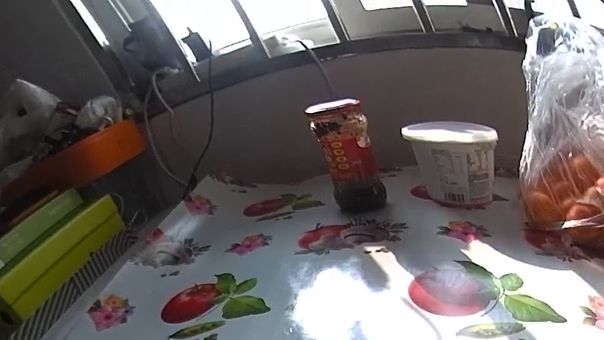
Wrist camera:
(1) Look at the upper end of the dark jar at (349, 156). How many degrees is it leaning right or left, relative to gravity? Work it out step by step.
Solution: Ends: upper (330, 101); lower (364, 212)
Axis, lower to upper (right, down, forward): (-0.28, -0.93, -0.23)
Up: (-0.29, -0.93, -0.23)
Result: 0°.
